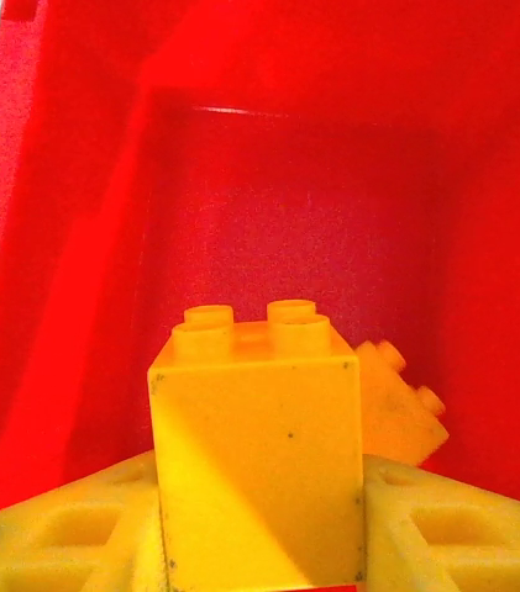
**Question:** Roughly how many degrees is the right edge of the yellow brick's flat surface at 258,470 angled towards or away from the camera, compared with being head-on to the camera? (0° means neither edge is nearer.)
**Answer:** 3° away

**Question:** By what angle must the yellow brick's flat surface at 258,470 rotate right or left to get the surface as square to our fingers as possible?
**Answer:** Turn it 3° left

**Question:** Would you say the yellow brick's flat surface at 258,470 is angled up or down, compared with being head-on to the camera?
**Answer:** Down

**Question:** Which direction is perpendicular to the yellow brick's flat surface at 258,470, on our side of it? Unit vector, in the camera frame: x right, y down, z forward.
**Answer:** [0.05, 0.10, -0.99]

